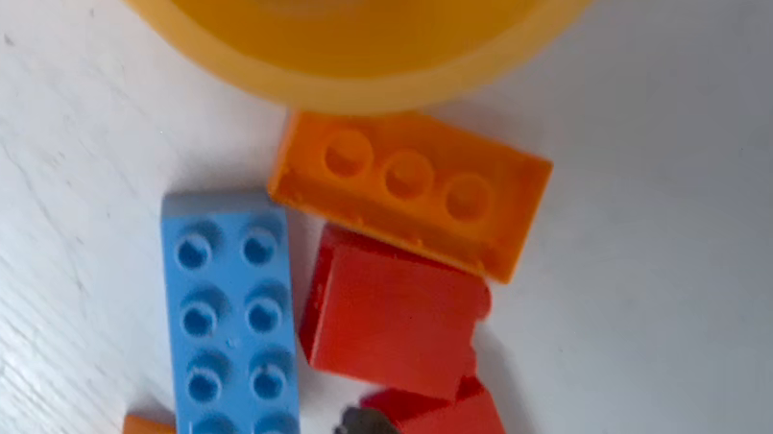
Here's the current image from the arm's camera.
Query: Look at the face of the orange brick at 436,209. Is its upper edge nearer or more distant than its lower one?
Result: nearer
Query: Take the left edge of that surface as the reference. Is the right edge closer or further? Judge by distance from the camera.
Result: further
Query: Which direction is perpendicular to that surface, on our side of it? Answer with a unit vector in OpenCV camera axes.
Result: x=0.25, y=0.27, z=-0.93
